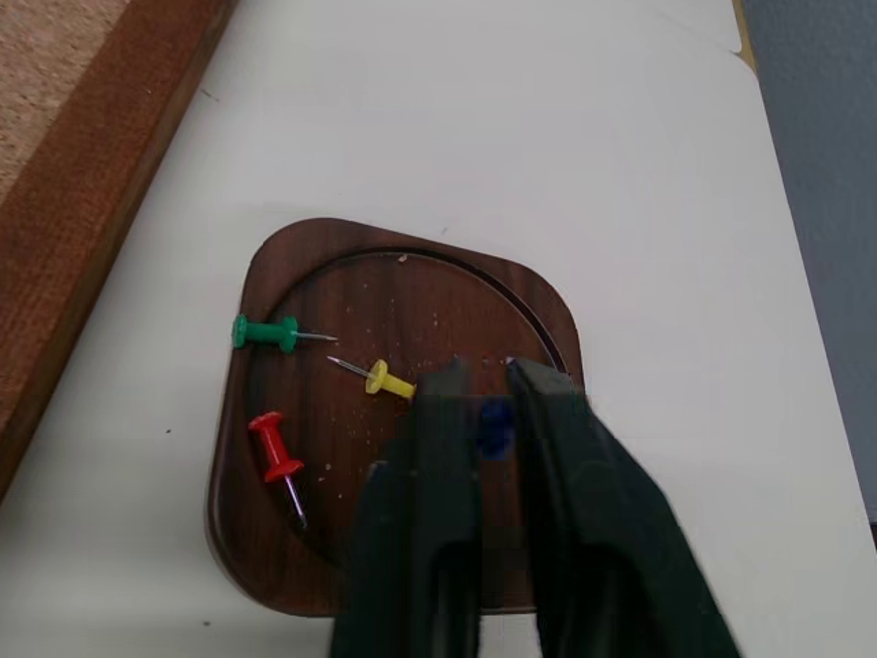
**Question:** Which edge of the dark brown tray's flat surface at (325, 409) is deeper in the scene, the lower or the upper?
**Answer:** the upper edge

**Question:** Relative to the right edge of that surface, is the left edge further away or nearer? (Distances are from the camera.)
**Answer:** nearer

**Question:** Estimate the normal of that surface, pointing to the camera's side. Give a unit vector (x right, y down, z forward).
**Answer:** x=0.47, y=-0.35, z=-0.81

